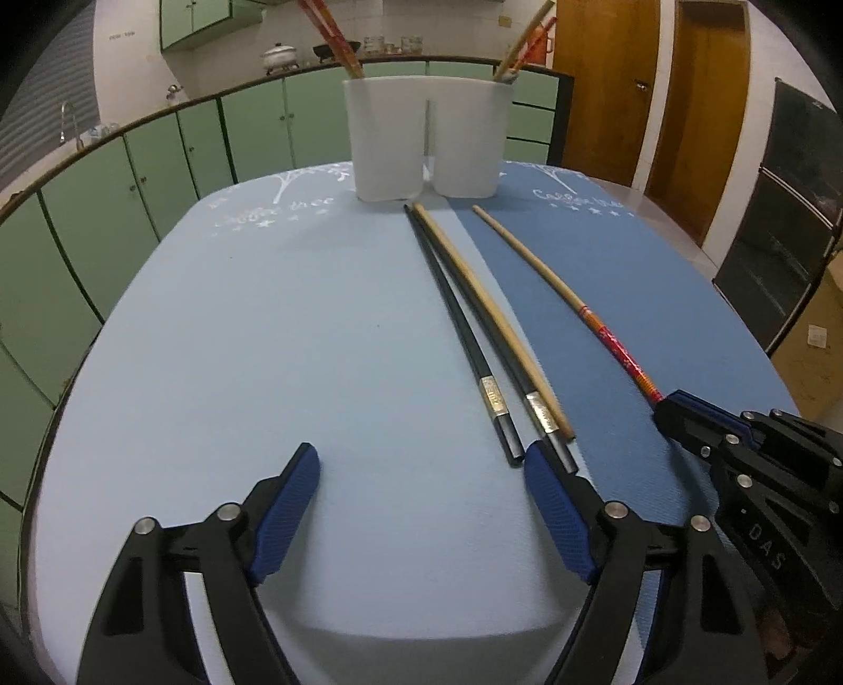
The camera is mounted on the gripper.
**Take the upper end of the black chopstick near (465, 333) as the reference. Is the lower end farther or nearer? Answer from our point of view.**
Nearer

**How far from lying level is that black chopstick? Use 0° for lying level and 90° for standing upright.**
1°

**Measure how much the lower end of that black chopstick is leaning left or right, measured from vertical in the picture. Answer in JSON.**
{"direction": "right", "degrees": 24}

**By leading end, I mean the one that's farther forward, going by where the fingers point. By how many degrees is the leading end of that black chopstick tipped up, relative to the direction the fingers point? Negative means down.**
34

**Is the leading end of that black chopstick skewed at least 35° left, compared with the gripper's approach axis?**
No

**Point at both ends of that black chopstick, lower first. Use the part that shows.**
(519, 465) and (405, 205)

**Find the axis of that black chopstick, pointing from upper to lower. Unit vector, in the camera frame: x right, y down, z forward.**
(0.22, 0.71, -0.67)

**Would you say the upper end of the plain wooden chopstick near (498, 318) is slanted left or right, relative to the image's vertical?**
Left

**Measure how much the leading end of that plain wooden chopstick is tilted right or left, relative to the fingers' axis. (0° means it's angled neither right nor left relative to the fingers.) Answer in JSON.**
{"direction": "left", "degrees": 21}

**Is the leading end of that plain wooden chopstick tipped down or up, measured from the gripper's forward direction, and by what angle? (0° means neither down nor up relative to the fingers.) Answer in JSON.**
{"direction": "up", "degrees": 35}

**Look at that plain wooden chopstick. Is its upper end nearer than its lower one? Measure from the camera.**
No

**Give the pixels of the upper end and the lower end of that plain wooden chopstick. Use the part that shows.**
(413, 203) and (572, 439)

